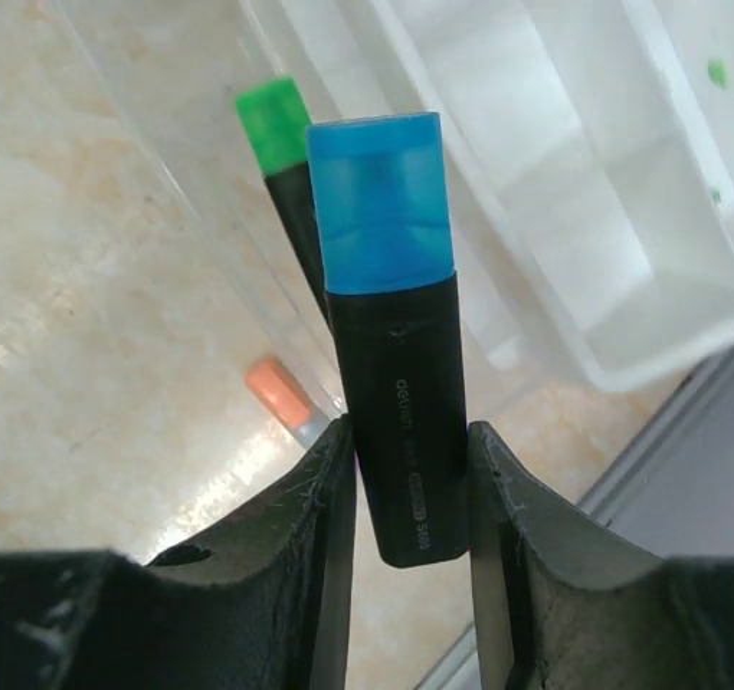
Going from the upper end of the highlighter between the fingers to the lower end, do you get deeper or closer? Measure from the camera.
deeper
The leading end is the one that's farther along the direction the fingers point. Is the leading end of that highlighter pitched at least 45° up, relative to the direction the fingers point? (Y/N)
Y
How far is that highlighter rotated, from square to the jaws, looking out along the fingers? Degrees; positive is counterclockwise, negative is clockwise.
6
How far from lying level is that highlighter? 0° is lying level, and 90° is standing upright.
15°
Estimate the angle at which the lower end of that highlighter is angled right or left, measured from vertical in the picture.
6° right
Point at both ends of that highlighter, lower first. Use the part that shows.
(x=422, y=565) and (x=374, y=117)
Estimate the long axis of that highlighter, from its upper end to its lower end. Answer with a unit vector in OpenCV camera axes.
x=0.12, y=0.93, z=0.35
